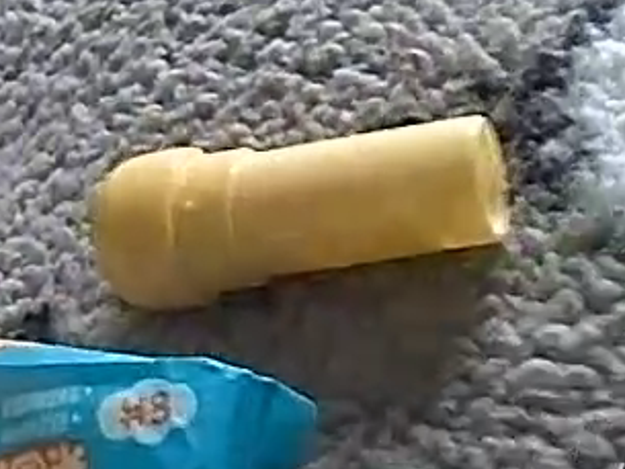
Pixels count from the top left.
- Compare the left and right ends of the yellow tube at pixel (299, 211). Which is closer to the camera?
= the right end
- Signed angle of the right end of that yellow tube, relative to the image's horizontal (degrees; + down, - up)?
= -9
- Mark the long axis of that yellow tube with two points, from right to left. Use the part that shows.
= (507, 180) and (94, 242)
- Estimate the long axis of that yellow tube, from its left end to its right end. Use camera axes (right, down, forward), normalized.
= [0.93, -0.13, -0.33]
